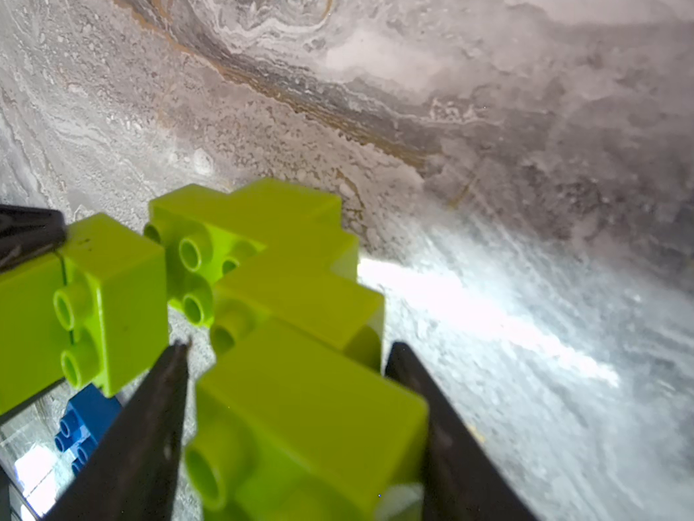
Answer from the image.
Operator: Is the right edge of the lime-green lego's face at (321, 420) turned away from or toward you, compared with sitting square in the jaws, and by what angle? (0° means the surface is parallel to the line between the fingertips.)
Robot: 2° toward
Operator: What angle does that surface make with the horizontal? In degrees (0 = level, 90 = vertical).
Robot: 82°
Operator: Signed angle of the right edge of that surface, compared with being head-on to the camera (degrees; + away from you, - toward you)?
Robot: 2
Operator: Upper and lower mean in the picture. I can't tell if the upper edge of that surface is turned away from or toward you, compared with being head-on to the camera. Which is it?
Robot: away
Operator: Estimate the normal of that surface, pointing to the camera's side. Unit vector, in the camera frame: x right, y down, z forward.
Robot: [0.04, -0.79, -0.61]
